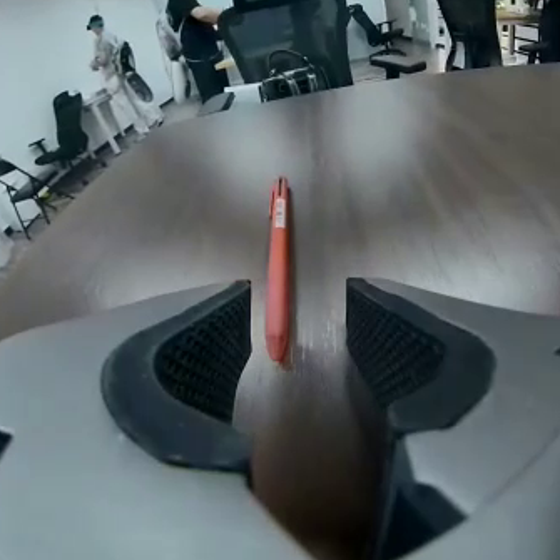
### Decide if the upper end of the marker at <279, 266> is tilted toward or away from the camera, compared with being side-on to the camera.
Away.

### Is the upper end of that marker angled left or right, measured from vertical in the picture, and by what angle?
1° right.

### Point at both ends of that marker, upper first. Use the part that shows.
<282, 176> and <278, 365>

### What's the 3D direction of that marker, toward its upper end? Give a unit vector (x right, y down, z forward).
[0.01, -0.84, 0.55]

